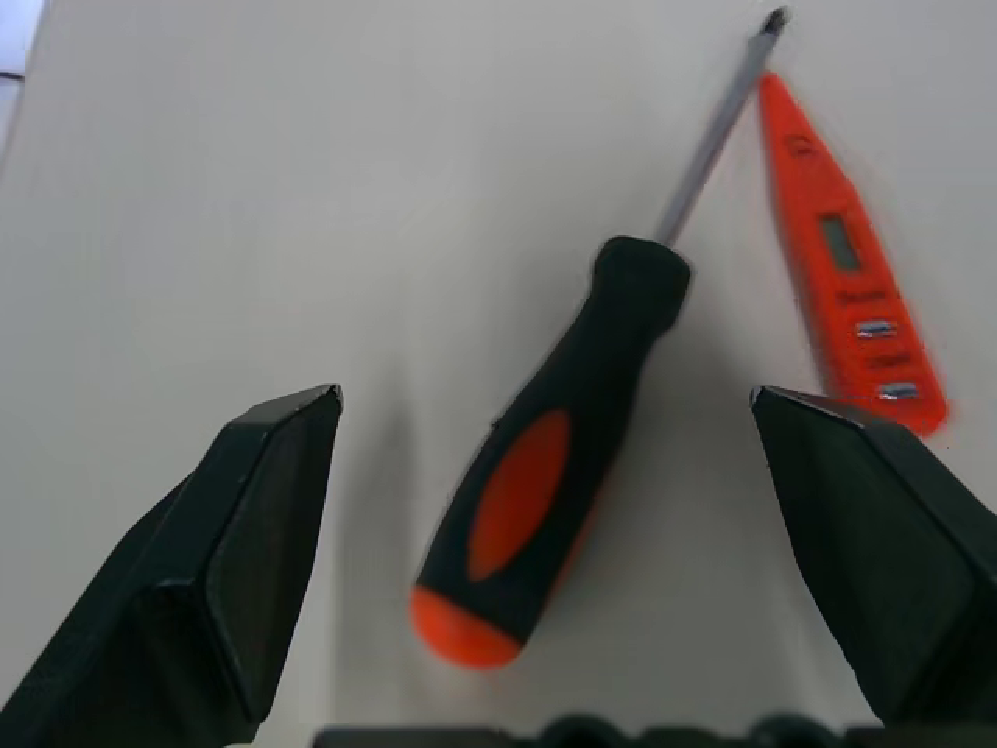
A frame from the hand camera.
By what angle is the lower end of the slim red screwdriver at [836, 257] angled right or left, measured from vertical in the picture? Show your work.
Ends: lower [903, 442]; upper [767, 73]
Result: 20° right

